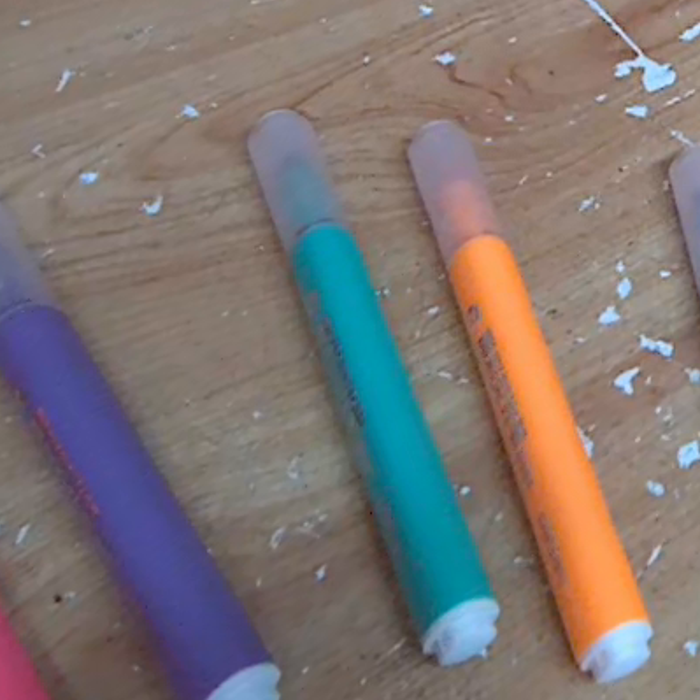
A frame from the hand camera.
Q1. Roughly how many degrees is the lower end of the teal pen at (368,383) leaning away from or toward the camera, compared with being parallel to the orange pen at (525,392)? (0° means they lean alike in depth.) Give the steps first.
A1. Ends: lower (469,660); upper (271,113)
Axis, upper to lower (right, down, forward): [0.31, 0.80, -0.51]
Other ends: lower (621,677); upper (433,122)
Other axis, upper to lower: [0.24, 0.83, -0.51]
Result: 0°

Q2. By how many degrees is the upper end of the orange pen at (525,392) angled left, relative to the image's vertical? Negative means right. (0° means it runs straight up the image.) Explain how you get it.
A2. Ends: upper (433,122); lower (621,677)
Result: 19

